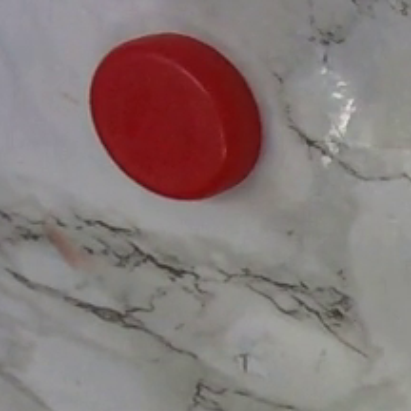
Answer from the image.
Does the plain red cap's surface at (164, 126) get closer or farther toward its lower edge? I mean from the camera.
Farther.
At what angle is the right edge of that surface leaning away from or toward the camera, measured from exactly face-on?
26 degrees toward the camera.
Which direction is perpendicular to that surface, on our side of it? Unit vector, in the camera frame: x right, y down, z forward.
[-0.41, 0.23, -0.88]
